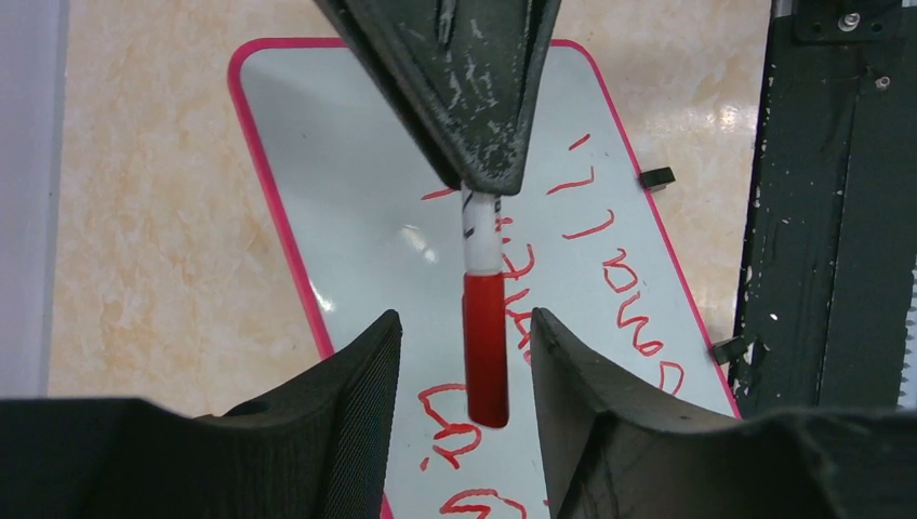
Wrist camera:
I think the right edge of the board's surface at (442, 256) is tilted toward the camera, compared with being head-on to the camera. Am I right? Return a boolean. false
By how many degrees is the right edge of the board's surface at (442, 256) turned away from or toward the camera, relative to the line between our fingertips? away from the camera by 30°
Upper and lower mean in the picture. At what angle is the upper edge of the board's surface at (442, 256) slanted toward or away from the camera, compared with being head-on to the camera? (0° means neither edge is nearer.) away from the camera by 17°
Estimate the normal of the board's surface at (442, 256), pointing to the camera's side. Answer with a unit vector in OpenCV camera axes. [0.49, -0.25, -0.84]
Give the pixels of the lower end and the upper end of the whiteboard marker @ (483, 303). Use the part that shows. (487, 428) and (480, 183)
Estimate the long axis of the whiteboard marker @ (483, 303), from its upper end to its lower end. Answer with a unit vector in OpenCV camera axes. [0.04, 0.99, 0.14]
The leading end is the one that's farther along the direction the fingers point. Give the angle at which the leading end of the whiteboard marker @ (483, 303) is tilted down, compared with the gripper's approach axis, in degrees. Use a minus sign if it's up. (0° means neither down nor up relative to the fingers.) -48
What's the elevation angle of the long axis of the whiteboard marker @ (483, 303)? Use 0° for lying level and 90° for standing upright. 7°
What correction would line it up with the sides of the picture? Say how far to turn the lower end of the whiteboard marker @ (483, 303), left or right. turn it left by 2°
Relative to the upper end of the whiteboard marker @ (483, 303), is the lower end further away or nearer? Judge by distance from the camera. further away
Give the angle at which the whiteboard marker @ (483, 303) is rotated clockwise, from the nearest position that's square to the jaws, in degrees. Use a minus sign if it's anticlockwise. -3
